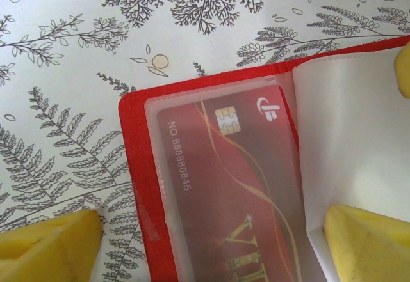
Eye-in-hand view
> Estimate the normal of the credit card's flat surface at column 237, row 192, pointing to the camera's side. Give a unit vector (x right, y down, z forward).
(0.04, -0.16, -0.99)
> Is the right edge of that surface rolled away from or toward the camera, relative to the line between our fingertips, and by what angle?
4° away
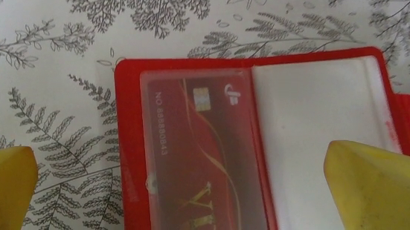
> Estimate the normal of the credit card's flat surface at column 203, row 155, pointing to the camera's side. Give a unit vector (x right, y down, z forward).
(0.49, -0.07, -0.87)
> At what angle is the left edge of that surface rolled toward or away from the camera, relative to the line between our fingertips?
24° toward
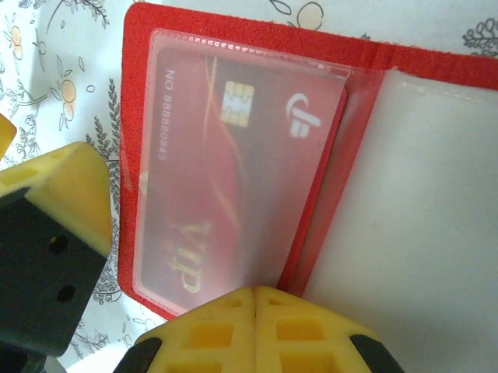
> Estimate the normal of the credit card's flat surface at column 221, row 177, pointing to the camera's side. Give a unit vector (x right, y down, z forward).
(-0.49, 0.20, -0.85)
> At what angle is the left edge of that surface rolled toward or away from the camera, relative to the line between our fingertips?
29° away
